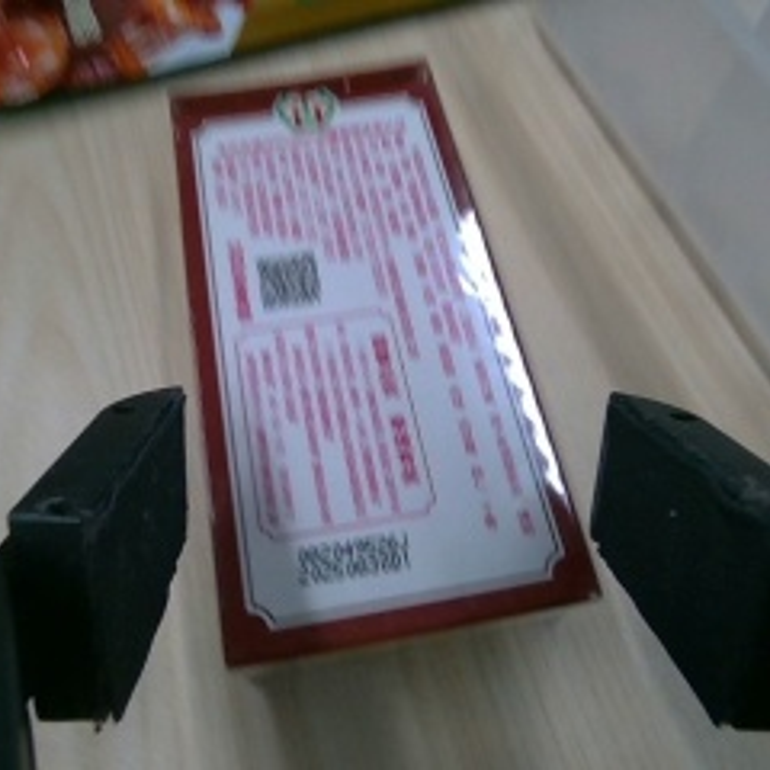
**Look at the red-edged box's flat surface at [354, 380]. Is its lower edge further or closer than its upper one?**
Closer.

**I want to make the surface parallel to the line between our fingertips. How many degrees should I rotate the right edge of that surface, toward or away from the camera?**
Turn it away from the camera by 2°.

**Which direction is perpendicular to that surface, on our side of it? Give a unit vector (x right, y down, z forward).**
[0.04, -0.43, -0.90]

